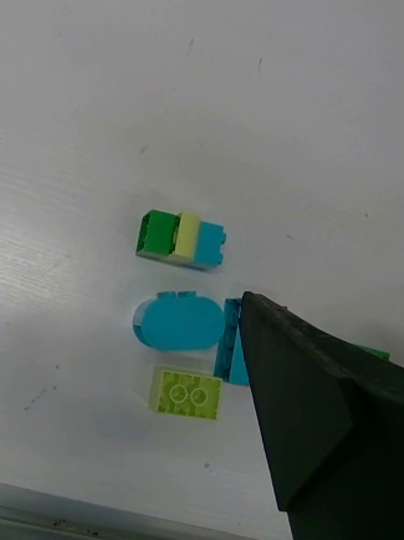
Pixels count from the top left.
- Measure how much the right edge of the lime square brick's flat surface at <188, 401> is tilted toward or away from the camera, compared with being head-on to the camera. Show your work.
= Normal (right, down, forward): (0.30, -0.08, -0.95)
Result: away by 16 deg
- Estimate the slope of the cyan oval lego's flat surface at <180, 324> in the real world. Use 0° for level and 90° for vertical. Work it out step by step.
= Normal (right, down, forward): (0.32, -0.05, -0.95)
Up: (0.33, -0.07, -0.94)
Result: 1 deg
